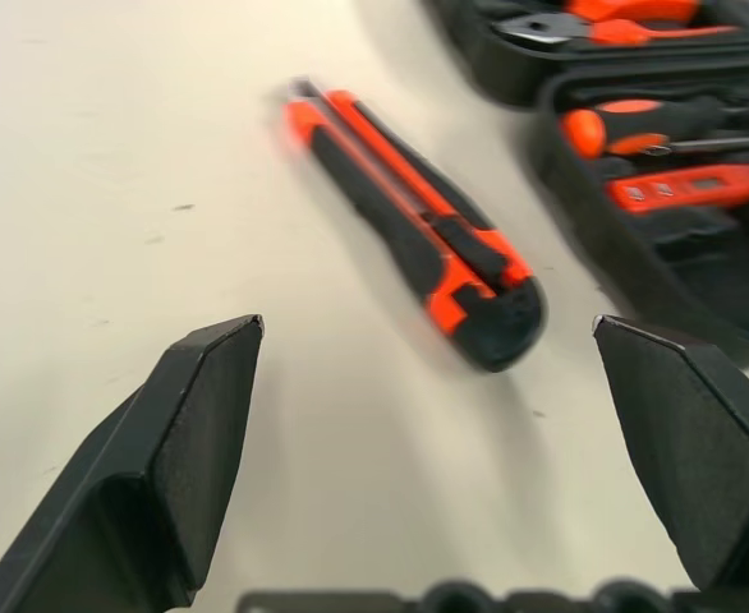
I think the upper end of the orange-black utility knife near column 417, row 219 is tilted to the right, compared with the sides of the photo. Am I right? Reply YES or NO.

NO

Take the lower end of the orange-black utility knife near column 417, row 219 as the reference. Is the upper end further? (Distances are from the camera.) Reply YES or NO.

YES

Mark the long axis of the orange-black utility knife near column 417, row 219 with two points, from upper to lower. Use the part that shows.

column 300, row 77 and column 526, row 352

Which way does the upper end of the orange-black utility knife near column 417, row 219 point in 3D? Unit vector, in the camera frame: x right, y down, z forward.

[-0.51, -0.74, 0.44]

